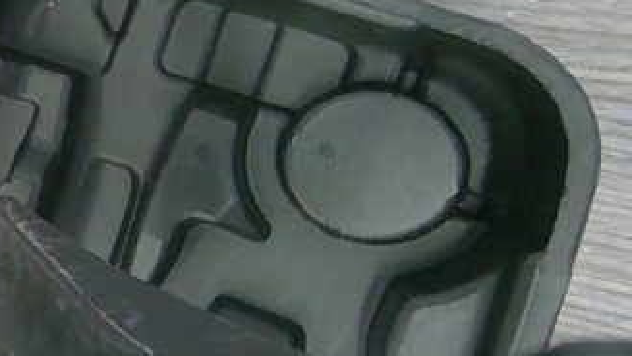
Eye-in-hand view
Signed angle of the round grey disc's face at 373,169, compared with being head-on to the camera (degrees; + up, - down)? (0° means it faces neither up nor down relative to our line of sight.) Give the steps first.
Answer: Normal (right, down, forward): [-0.03, 0.03, -1.00]
Result: -1
